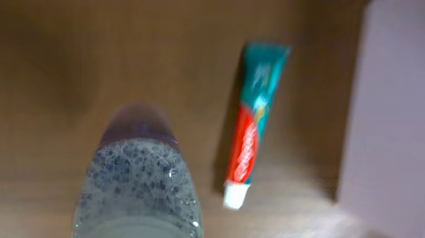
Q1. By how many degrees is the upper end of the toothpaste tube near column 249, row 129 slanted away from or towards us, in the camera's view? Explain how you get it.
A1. Ends: upper column 269, row 43; lower column 231, row 208
Axis, lower to upper (right, down, forward): x=0.19, y=-0.98, z=0.02
Result: 0 degrees

